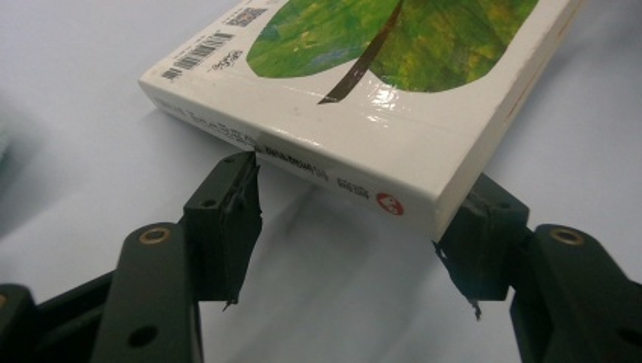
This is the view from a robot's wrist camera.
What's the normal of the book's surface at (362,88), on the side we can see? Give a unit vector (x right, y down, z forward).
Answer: [-0.23, -0.53, -0.82]
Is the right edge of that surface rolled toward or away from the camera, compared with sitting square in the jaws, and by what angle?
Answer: Toward by 13 deg
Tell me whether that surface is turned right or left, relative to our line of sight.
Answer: Left
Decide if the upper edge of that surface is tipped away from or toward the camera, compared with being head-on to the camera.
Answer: Away
